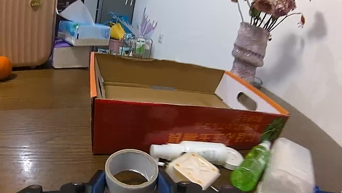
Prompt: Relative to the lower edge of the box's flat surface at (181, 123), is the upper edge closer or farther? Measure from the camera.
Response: closer

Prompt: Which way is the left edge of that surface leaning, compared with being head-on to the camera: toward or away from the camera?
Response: toward the camera

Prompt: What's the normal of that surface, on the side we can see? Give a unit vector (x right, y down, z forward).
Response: x=0.33, y=0.44, z=-0.84

